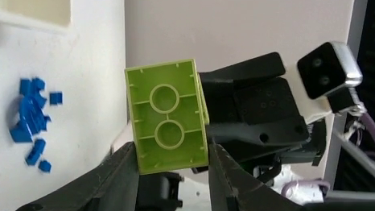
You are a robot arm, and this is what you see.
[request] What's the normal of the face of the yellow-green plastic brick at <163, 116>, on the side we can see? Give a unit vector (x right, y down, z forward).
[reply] x=0.04, y=-0.05, z=-1.00
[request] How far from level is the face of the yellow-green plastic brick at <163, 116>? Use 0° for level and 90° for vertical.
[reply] 86°
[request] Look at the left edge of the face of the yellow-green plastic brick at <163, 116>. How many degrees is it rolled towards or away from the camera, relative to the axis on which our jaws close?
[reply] Towards by 3°
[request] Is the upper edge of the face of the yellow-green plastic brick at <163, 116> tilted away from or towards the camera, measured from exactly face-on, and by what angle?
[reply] Away by 1°
